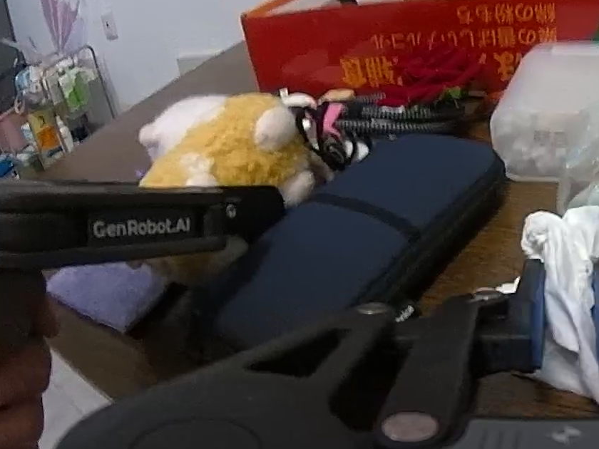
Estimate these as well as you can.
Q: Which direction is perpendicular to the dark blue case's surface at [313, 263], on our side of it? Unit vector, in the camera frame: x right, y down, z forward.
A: (-0.34, -0.75, -0.56)
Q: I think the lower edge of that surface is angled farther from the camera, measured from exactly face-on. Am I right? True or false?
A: False
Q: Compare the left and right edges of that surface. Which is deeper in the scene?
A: The left edge
